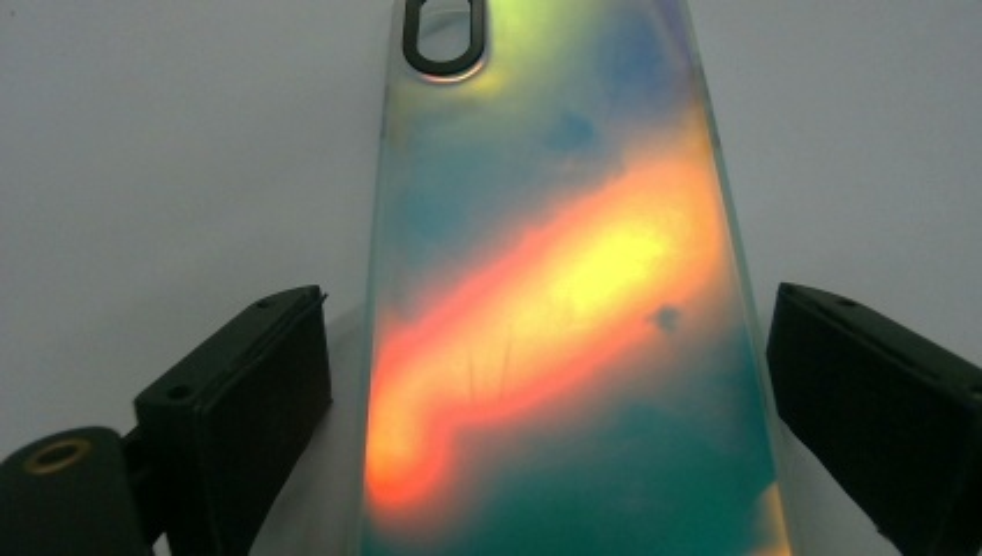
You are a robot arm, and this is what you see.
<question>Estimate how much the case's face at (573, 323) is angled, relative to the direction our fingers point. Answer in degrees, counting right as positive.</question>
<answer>0</answer>
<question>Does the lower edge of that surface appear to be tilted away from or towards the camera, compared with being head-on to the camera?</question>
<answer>towards</answer>
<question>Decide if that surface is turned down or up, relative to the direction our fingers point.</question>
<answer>up</answer>
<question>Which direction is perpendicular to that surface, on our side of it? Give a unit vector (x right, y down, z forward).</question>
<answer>x=0.00, y=-0.34, z=-0.94</answer>
